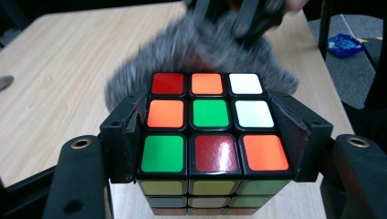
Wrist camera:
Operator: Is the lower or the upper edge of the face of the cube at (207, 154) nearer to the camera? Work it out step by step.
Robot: Normal (right, down, forward): [0.01, -0.58, -0.81]
Result: Lower
